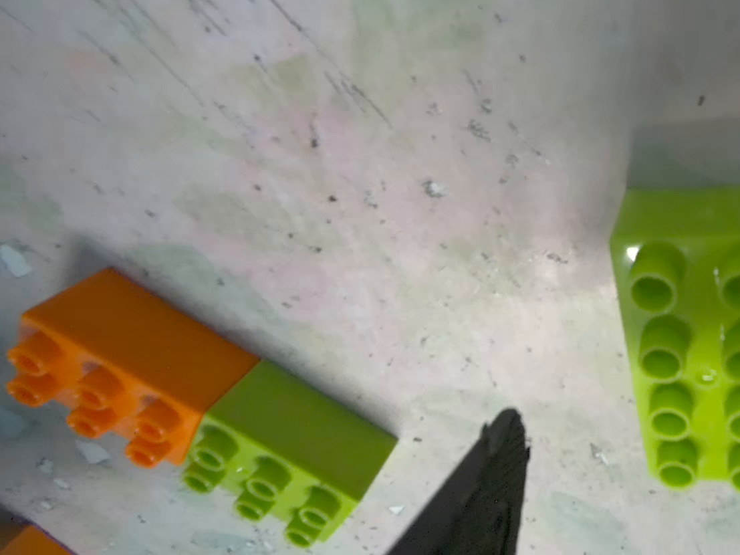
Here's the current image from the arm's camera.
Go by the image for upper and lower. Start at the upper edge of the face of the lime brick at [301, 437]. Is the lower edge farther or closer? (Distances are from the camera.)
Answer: closer
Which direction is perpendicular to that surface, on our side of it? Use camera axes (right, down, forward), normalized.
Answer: (0.29, -0.59, -0.76)
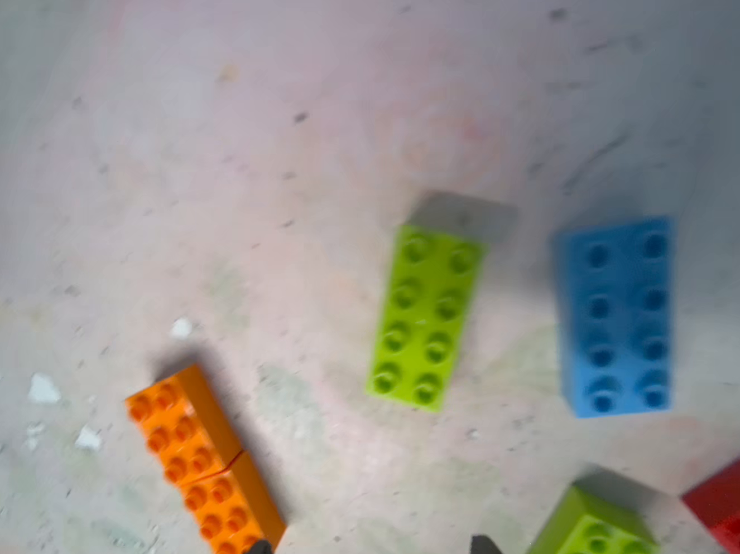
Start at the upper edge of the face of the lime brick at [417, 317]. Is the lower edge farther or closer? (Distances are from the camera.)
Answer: farther
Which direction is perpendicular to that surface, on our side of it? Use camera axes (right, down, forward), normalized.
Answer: (-0.12, 0.12, -0.99)
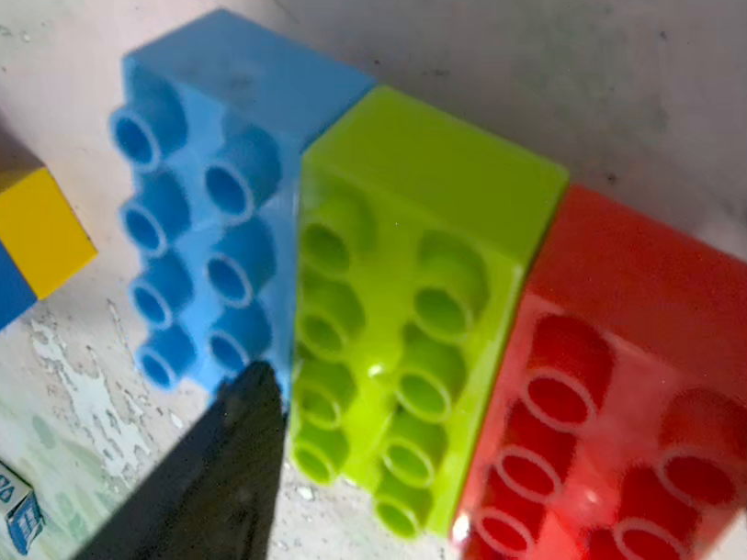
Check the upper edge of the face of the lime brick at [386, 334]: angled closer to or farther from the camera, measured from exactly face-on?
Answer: closer
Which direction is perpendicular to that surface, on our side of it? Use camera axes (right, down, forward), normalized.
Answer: (-0.50, 0.59, -0.63)
